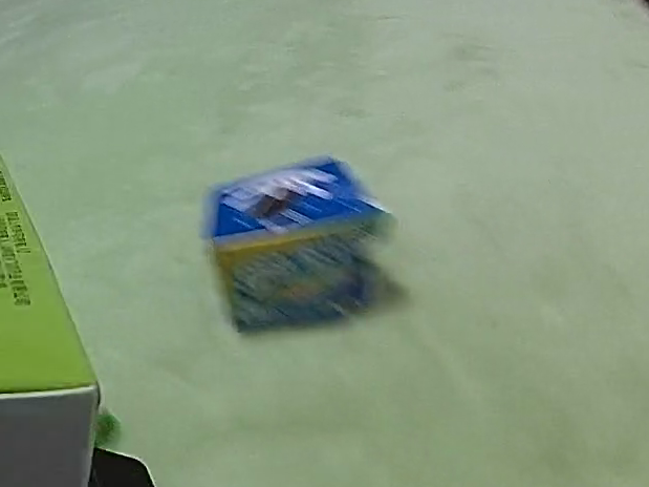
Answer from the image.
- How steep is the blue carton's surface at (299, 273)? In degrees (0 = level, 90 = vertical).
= 89°
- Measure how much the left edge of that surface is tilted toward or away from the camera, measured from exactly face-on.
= Toward the camera by 6°
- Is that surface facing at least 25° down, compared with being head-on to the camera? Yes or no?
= Yes
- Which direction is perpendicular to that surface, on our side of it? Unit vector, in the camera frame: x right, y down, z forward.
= [0.12, 0.60, -0.79]
